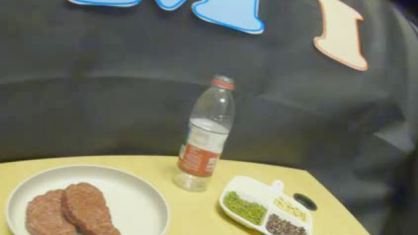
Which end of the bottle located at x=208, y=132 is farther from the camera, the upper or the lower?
The lower end

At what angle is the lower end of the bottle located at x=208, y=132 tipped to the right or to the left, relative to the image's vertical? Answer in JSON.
{"direction": "left", "degrees": 19}

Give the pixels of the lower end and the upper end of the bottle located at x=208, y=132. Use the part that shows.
x=187, y=190 and x=226, y=77

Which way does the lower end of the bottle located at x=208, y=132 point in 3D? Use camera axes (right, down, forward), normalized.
[-0.29, 0.95, 0.11]

